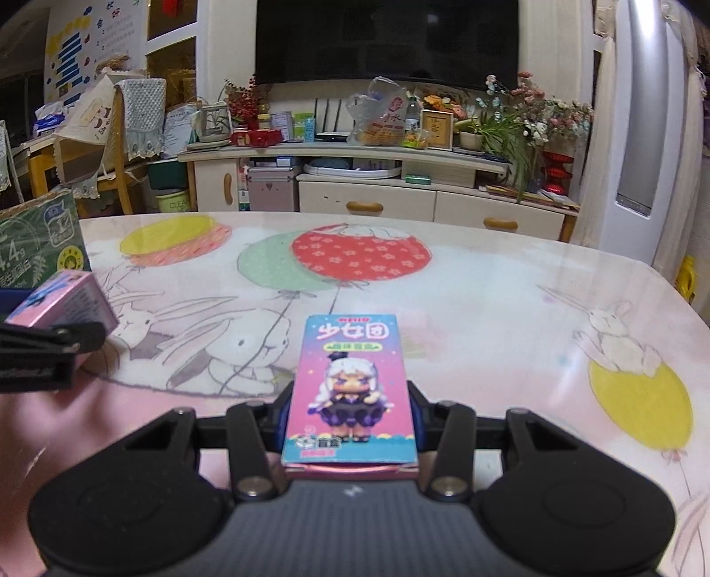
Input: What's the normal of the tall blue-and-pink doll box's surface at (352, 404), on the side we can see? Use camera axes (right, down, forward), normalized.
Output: [-0.05, -0.85, -0.53]
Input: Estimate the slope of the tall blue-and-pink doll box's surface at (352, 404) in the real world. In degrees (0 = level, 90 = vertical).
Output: 4°
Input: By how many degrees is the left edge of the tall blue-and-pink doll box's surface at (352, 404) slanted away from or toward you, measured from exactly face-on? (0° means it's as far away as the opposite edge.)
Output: 4° away from me
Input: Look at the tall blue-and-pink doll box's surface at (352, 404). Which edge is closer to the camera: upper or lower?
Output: the lower edge
